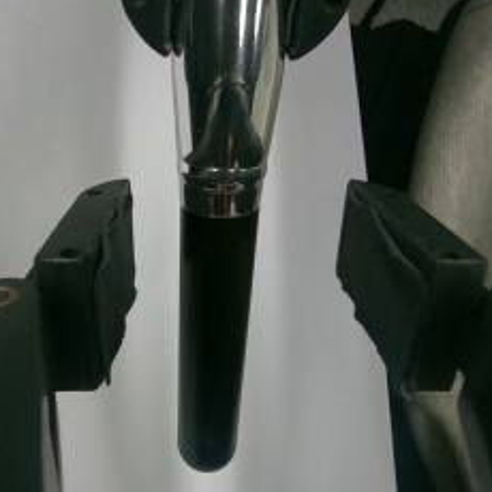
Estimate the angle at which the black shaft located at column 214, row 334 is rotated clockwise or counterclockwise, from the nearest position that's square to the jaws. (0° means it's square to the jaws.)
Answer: clockwise by 1°
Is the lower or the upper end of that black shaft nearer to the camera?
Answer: the upper end
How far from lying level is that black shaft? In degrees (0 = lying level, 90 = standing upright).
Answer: 39°
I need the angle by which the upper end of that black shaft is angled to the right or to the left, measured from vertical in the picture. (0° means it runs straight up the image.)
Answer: to the right by 2°
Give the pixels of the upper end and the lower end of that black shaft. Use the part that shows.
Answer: column 220, row 211 and column 209, row 470
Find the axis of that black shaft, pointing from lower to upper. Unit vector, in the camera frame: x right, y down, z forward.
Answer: (0.06, -0.91, -0.41)
